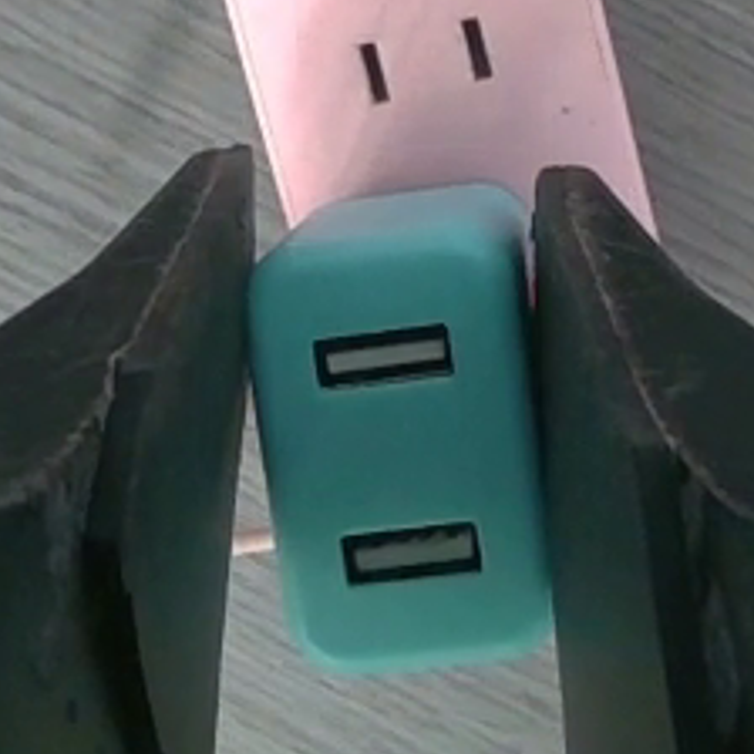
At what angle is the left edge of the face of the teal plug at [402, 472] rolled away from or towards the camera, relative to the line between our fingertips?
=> 1 degree away from the camera
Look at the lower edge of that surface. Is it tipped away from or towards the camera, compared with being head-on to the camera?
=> away from the camera
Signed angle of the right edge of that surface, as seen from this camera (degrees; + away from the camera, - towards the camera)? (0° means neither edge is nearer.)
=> -1
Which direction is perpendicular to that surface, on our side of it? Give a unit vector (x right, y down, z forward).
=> [-0.04, 0.27, -0.96]
